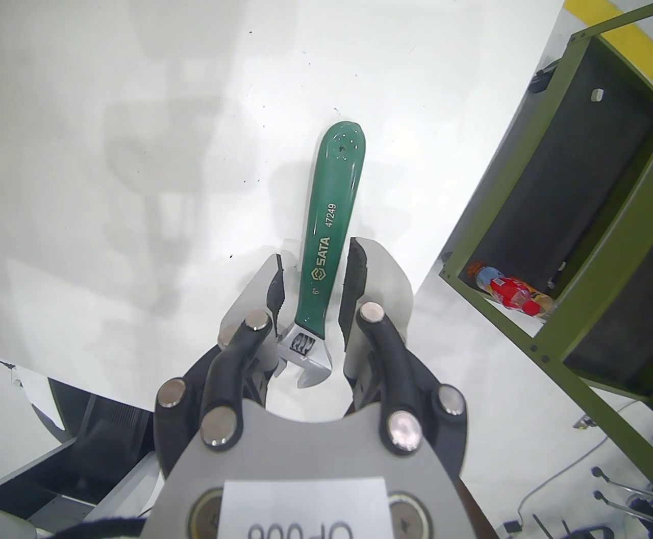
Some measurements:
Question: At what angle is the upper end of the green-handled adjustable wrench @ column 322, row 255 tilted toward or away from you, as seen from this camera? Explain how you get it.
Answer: Ends: upper column 347, row 121; lower column 295, row 386
Axis, lower to upper (right, down, forward): x=0.19, y=-0.89, z=-0.41
Result: Toward by 28 degrees.

